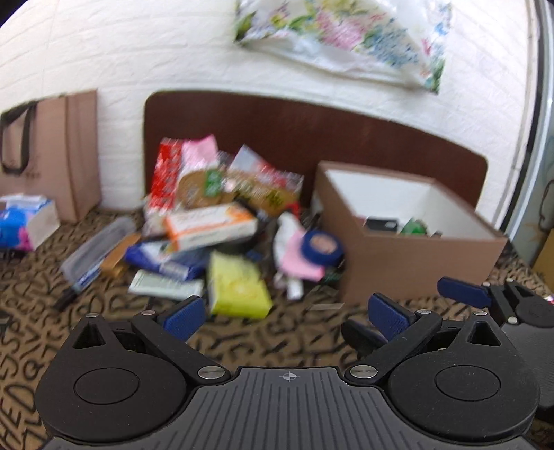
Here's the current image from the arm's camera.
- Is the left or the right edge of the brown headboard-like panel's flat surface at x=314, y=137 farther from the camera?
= Right
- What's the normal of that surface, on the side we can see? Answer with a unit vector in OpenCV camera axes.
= x=0.08, y=0.41, z=-0.91
